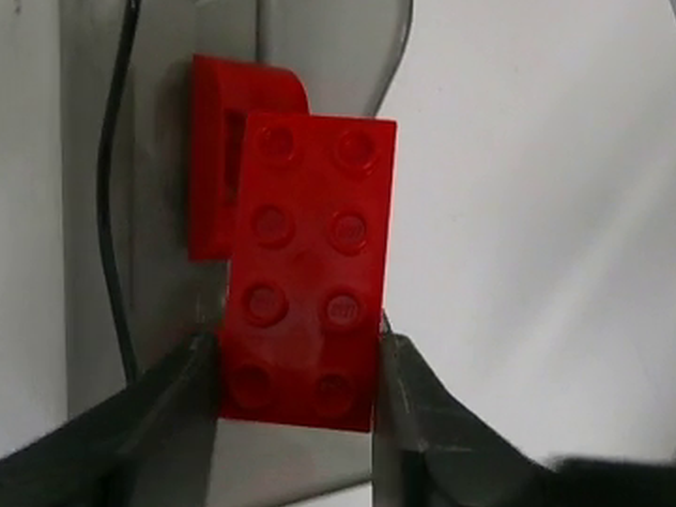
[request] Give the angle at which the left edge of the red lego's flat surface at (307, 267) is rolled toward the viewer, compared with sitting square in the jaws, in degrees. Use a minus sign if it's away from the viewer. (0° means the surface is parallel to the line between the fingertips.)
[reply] -5
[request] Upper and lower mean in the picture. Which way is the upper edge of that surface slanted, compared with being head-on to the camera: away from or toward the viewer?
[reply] away
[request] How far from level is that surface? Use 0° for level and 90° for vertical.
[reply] 43°
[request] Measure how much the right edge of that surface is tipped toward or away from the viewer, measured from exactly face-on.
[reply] 5° toward
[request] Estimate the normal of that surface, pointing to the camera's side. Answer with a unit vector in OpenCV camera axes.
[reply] x=-0.05, y=-0.18, z=-0.98
